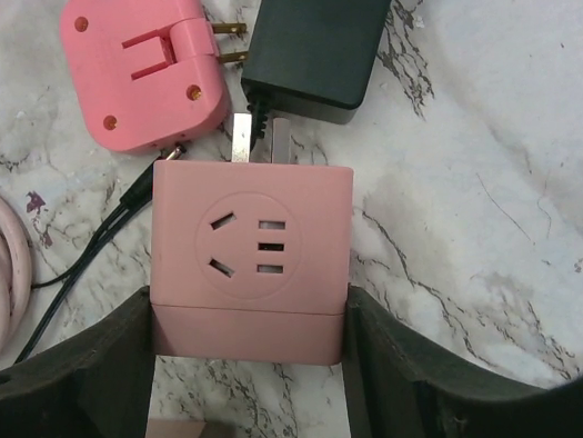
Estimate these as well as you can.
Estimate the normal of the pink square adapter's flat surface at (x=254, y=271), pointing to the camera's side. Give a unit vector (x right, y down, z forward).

[0.02, 0.00, -1.00]

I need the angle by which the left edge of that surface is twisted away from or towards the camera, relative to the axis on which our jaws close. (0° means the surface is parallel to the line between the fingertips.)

1° away

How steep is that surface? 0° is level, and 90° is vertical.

2°

